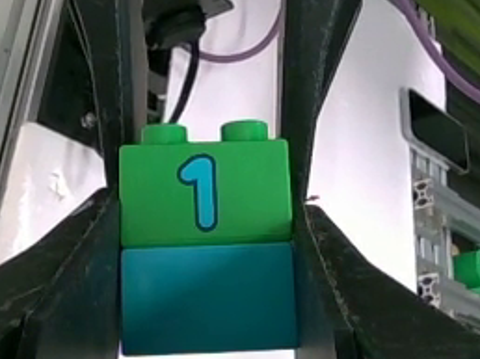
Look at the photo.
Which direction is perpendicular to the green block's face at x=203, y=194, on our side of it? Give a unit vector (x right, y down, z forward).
x=0.03, y=-0.13, z=-0.99

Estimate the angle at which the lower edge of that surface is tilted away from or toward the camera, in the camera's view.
7° toward the camera

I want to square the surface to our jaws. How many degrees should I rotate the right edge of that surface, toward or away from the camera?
turn it 2° toward the camera

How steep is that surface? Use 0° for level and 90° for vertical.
44°

